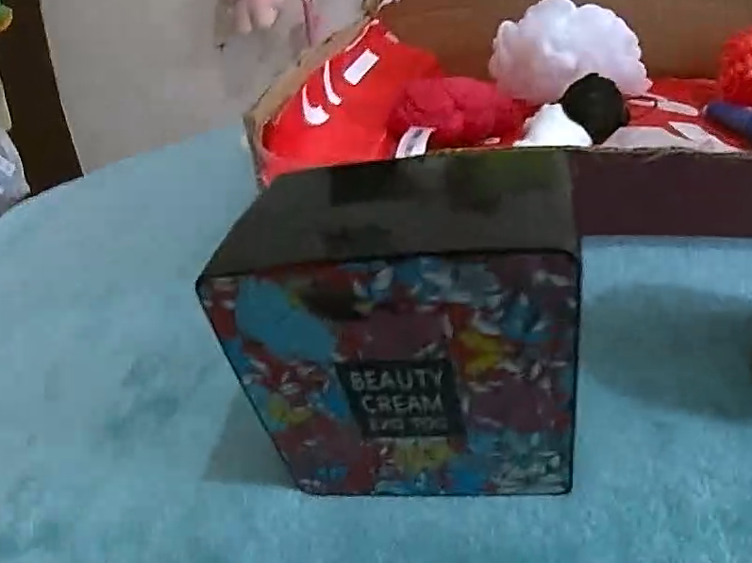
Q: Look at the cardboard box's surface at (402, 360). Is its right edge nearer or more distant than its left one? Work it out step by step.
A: Normal (right, down, forward): x=-0.20, y=0.57, z=-0.80
Result: Nearer
